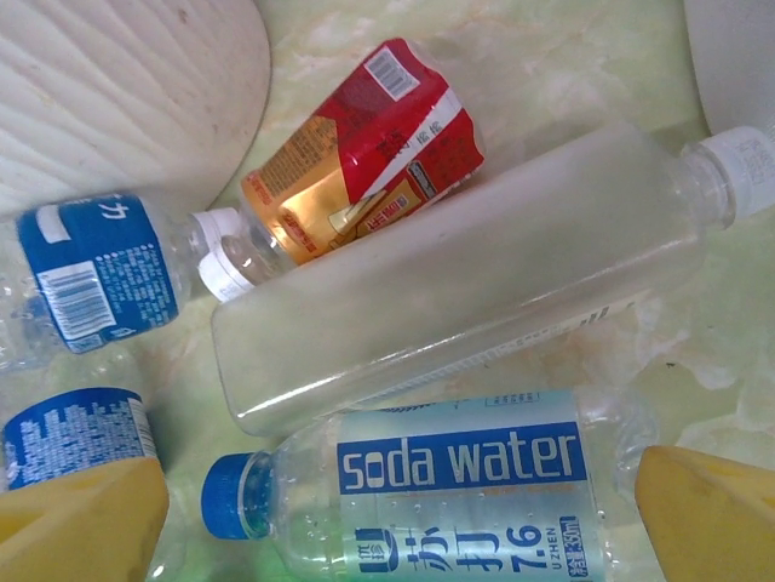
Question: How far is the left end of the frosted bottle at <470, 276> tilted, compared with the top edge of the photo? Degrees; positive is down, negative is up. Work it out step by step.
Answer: Ends: left <220, 385>; right <772, 143>
Result: 24

